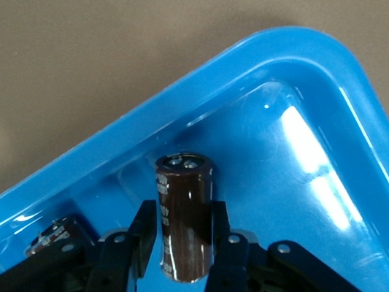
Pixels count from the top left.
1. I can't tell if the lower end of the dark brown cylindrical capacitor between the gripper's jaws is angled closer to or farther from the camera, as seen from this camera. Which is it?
farther
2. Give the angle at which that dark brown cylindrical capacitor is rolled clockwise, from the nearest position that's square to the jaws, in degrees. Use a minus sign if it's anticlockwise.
-1
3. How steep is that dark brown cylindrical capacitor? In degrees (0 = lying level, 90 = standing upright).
2°
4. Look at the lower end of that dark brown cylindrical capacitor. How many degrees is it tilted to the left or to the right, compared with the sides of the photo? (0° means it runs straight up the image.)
3° right
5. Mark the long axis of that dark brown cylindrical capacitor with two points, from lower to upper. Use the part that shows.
x=188, y=282 and x=182, y=153
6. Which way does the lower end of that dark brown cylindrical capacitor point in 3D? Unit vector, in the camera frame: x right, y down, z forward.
(0.04, 0.97, 0.25)
